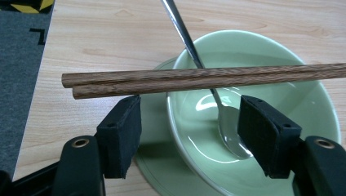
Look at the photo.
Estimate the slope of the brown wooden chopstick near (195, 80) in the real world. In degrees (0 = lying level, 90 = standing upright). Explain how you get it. Ends: right (345, 68); left (72, 91)
Axis, left to right (right, down, forward): x=0.97, y=-0.10, z=0.21
Up: x=0.19, y=-0.39, z=-0.90
Result: 2°.
